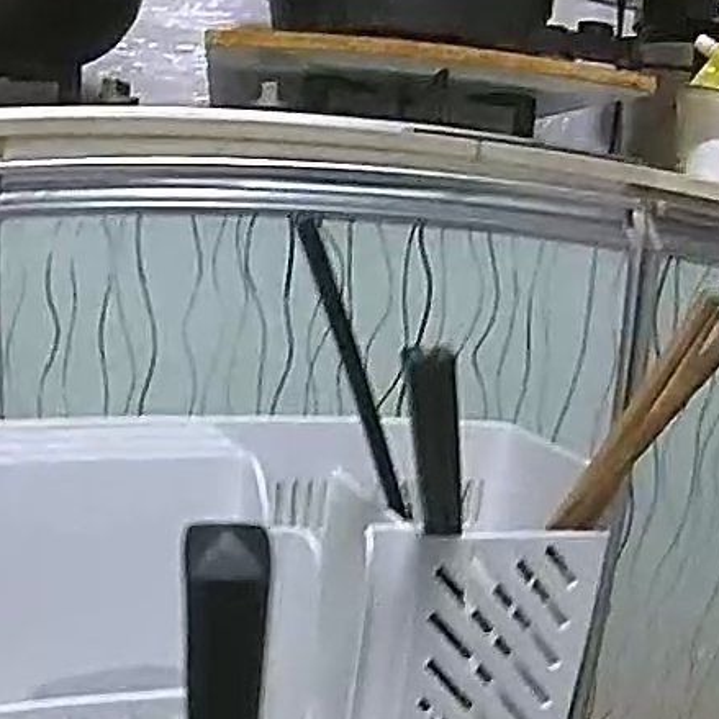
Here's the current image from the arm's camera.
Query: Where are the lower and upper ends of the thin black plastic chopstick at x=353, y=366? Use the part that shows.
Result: x=400, y=521 and x=303, y=214
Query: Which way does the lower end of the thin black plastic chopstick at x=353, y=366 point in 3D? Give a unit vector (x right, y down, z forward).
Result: [0.28, 0.92, 0.27]
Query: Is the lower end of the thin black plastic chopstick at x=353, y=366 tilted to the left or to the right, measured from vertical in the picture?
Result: right
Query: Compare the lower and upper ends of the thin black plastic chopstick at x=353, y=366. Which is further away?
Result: lower
